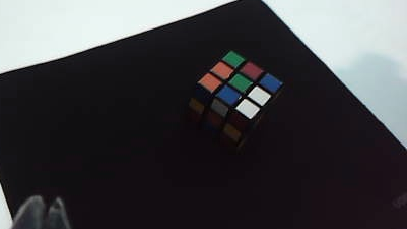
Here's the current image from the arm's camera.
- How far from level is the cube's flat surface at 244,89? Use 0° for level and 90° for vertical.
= 0 degrees
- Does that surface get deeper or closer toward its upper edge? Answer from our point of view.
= deeper
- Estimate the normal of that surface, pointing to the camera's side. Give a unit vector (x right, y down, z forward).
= [0.23, -0.52, -0.82]
